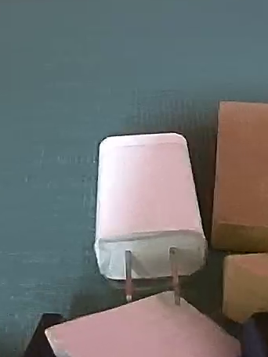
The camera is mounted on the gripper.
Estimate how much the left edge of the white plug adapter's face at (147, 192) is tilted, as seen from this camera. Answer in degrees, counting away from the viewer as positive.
3
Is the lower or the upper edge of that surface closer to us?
Lower.
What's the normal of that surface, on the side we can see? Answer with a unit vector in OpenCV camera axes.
x=-0.06, y=-0.69, z=-0.72
